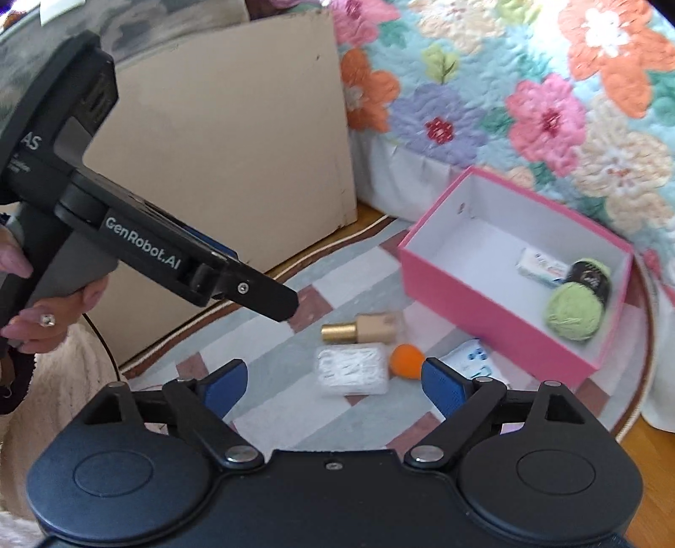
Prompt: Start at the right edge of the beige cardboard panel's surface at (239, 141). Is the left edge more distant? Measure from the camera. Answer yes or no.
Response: no

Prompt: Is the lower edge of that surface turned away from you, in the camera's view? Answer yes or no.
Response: yes

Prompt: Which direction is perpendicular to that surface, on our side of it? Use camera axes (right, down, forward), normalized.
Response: x=0.59, y=0.52, z=-0.61

